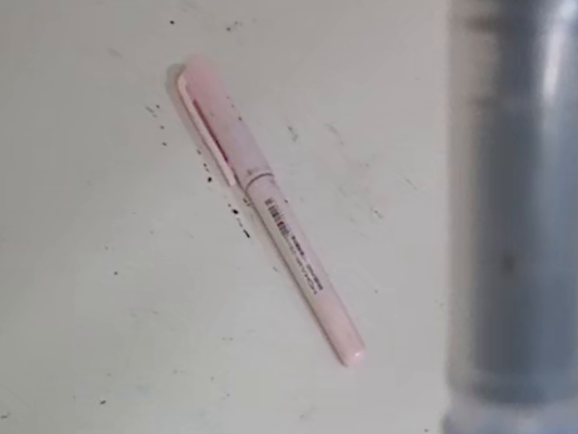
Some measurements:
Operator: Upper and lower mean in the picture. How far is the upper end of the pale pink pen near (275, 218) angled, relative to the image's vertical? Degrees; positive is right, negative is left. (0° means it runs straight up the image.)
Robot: -31
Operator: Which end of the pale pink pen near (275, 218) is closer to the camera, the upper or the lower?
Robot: The lower end
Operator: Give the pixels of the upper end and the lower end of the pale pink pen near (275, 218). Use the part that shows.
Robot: (183, 62) and (360, 360)
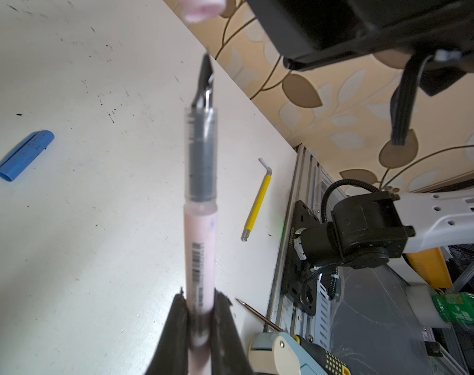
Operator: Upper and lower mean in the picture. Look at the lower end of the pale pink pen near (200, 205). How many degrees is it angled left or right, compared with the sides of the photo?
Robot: 0°
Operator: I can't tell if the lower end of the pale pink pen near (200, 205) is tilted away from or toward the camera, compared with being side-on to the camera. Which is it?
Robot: Away from the camera
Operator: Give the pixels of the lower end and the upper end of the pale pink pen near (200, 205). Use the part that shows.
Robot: (199, 374) and (202, 53)
